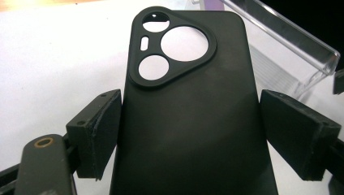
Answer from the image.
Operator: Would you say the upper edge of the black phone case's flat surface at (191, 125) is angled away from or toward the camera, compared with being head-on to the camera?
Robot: Away
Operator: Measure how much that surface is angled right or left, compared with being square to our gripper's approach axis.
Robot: 0 degrees
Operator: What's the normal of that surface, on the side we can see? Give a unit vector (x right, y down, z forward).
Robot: [0.00, -0.34, -0.94]
